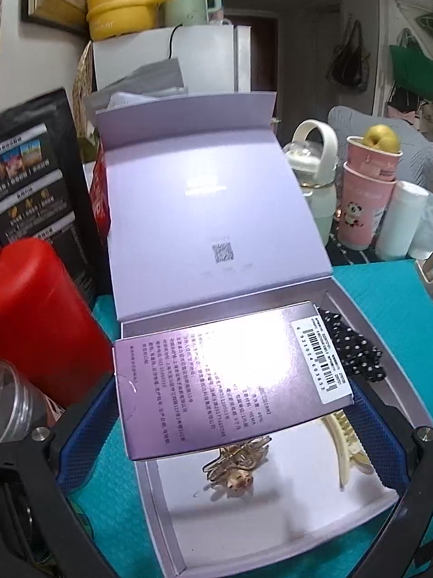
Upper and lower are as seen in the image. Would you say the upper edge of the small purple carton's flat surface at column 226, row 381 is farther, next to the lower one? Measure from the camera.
yes
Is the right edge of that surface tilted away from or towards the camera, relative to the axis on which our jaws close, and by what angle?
2° away
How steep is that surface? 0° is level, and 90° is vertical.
15°
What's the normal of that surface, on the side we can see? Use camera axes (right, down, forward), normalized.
[0.00, -0.53, -0.85]
